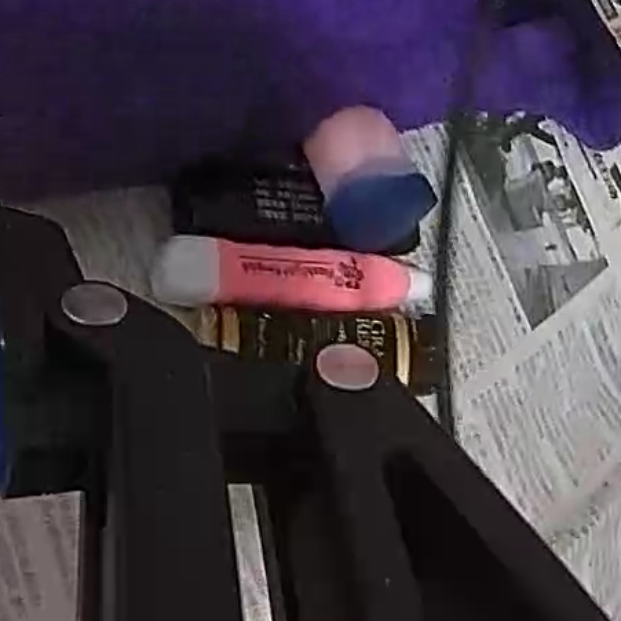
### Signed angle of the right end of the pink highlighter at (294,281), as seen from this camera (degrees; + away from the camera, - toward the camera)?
35

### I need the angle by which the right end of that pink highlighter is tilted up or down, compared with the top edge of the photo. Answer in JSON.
{"direction": "down", "degrees": 5}

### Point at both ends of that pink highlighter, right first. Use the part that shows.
(434,290) and (153,265)

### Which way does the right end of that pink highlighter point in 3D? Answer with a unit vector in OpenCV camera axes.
(0.81, 0.10, 0.57)

